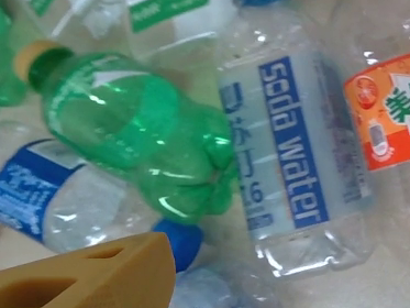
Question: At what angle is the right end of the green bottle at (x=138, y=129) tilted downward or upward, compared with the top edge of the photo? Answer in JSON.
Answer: {"direction": "down", "degrees": 36}

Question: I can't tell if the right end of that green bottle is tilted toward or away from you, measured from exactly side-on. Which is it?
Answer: toward

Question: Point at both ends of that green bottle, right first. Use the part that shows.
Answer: (x=233, y=200) and (x=25, y=46)

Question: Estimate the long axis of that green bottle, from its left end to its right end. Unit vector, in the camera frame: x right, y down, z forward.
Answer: x=0.74, y=0.56, z=-0.38

